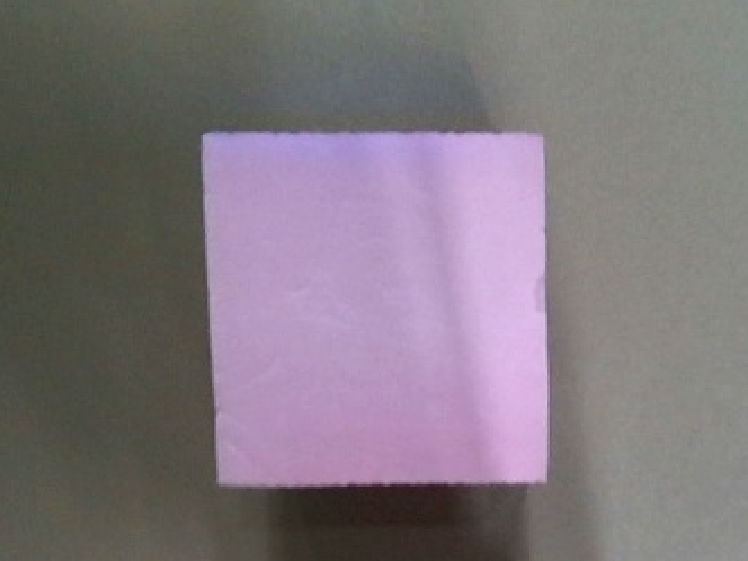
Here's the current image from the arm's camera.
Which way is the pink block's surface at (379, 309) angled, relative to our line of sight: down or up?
Up
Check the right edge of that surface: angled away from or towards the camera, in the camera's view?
Towards
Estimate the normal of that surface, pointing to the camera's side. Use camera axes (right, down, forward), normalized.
[-0.18, -0.18, -0.97]
